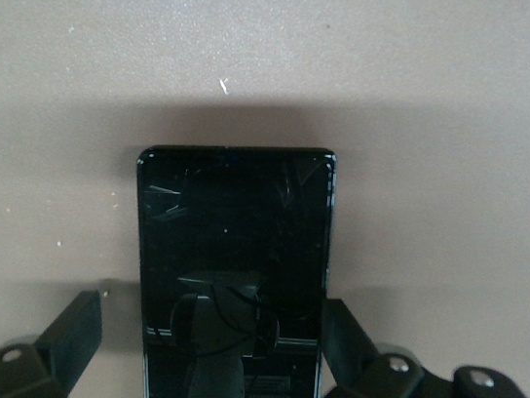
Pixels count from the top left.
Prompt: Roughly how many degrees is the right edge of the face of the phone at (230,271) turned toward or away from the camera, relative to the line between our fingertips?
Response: Toward the camera by 2 degrees

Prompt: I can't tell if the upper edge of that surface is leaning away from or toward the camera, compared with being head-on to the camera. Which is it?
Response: Toward the camera

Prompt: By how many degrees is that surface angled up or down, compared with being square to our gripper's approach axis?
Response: Down by 4 degrees

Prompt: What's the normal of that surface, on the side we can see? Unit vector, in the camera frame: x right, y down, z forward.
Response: [0.04, 0.27, -0.96]

